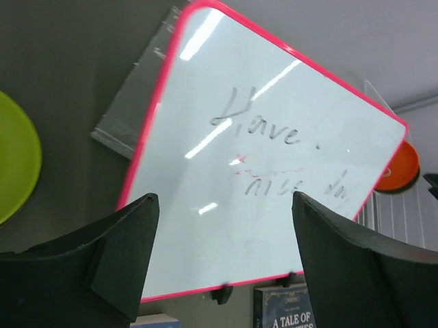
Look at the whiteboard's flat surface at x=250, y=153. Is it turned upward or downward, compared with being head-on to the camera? Down
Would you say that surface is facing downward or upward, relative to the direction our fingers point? Up
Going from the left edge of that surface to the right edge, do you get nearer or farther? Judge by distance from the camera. Farther
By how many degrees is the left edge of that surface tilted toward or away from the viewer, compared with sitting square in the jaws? 31 deg toward
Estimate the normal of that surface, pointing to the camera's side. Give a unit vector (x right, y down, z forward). x=0.49, y=0.44, z=-0.75
